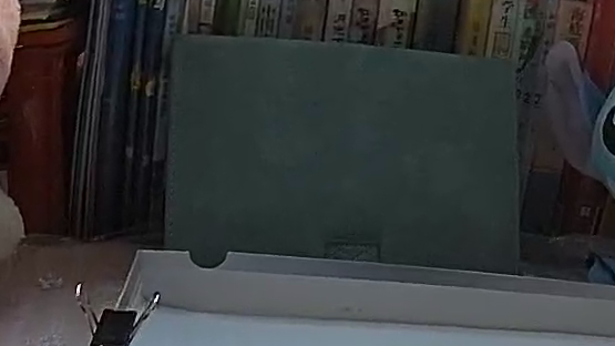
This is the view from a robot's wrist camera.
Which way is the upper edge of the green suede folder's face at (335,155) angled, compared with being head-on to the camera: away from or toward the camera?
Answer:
away
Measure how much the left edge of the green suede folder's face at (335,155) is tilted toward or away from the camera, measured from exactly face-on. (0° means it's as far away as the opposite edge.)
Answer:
toward by 13°
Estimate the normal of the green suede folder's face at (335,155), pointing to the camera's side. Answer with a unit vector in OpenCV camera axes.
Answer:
(0.19, -0.21, -0.96)
